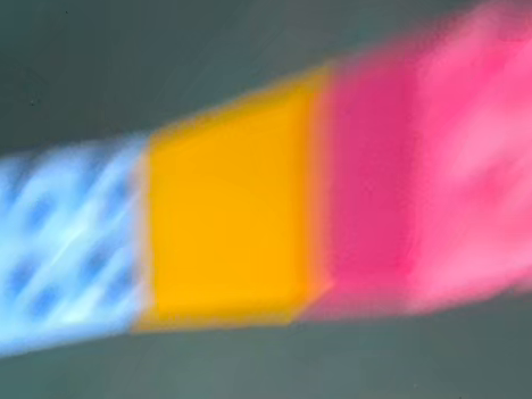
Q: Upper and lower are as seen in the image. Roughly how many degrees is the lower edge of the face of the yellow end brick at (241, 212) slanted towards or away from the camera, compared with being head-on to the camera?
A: 0 deg
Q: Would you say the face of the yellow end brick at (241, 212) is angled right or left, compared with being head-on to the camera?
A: left
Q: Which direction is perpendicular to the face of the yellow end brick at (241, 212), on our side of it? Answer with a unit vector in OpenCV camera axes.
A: (-0.69, 0.00, -0.72)
